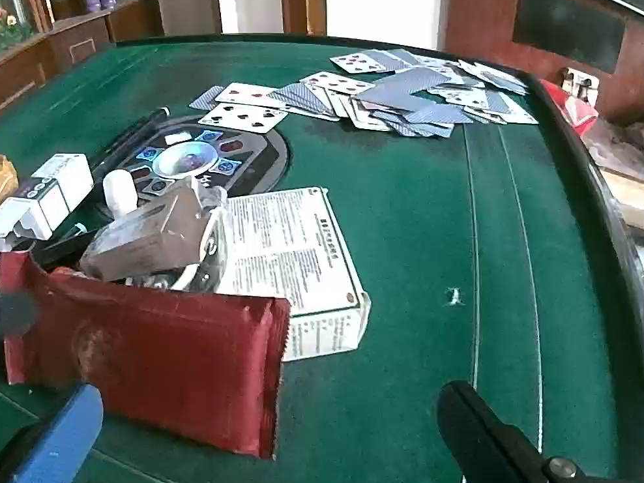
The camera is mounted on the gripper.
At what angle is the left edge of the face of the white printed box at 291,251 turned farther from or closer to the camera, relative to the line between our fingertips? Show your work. Normal (right, down, forward): x=0.01, y=-0.71, z=-0.70
Line between the fingertips: x=0.99, y=0.01, z=0.13
Result: 5° farther
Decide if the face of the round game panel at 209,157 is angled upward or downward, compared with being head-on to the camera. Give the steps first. Normal (right, down, forward): x=0.03, y=-0.71, z=-0.71
Result: up
